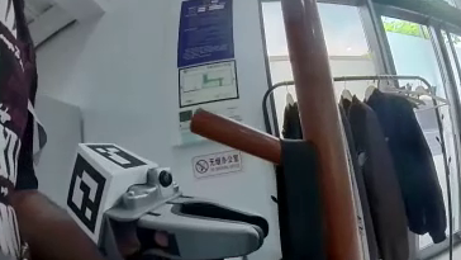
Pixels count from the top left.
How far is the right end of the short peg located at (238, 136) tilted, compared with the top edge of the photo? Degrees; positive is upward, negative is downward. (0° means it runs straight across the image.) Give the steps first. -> Ends: right (283, 154); left (191, 118)
Result: -22
